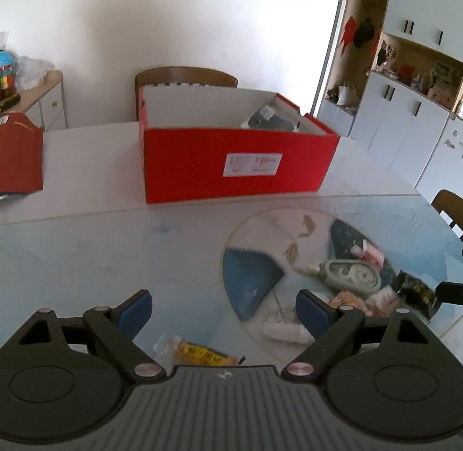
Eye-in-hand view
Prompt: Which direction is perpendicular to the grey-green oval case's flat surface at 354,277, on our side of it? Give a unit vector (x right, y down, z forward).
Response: (0.15, -0.75, -0.64)

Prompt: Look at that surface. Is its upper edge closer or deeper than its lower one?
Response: deeper

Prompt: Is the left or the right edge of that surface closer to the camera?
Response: left

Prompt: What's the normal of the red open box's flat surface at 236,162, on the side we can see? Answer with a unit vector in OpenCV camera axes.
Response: (0.30, 0.72, -0.62)

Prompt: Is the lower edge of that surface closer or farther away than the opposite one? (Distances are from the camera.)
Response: farther away

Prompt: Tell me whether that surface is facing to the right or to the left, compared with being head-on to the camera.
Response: right

